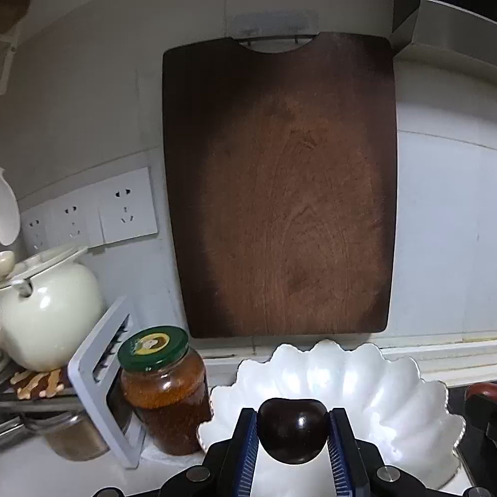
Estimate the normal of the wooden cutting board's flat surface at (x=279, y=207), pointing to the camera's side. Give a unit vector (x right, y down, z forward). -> x=-0.12, y=0.23, z=-0.97
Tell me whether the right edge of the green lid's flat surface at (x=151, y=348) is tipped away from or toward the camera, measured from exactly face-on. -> toward
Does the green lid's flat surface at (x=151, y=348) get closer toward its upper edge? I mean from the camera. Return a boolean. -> false
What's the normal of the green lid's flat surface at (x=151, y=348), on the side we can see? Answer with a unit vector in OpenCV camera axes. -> x=-0.09, y=-0.96, z=-0.26
